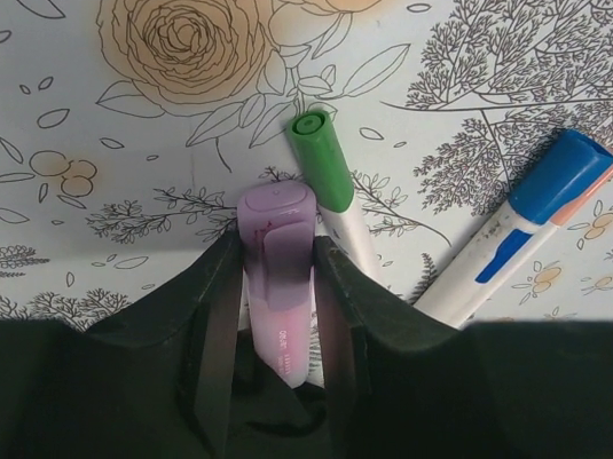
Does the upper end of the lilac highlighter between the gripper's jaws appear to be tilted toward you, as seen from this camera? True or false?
True.
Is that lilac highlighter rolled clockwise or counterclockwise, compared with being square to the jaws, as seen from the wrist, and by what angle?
Counterclockwise by 2 degrees.
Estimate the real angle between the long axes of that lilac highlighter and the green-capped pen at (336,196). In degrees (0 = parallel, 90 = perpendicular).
19 degrees.
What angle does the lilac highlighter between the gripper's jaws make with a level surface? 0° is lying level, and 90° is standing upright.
2 degrees.
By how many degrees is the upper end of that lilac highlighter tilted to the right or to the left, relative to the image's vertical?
To the left by 3 degrees.
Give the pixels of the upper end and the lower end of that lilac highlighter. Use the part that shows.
(274,181) and (284,387)
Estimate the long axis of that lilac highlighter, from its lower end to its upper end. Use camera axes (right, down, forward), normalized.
[0.01, -0.71, -0.71]
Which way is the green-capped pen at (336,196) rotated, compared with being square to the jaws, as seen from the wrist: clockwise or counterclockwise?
Counterclockwise.
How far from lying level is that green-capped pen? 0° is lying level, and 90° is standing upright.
1 degree.
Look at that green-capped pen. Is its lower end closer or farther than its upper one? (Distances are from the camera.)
Farther.
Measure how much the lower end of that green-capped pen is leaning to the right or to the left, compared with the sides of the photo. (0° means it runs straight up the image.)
To the right by 22 degrees.
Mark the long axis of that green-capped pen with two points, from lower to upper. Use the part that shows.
(370,281) and (302,114)
